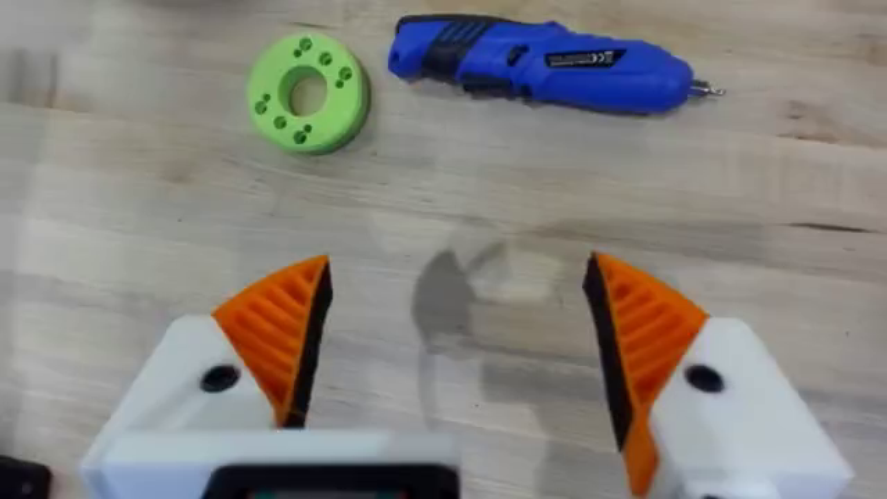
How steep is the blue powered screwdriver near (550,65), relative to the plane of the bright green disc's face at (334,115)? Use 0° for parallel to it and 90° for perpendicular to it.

2°.

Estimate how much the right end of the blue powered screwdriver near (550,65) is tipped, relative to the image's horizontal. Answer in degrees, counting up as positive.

-10

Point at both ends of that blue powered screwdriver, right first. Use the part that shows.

(723,94) and (390,38)

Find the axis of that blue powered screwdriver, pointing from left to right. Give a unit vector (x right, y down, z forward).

x=0.96, y=0.22, z=-0.17

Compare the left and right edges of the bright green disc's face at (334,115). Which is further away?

Left.

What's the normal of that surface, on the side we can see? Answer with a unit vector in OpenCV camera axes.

x=-0.14, y=-0.01, z=-0.99

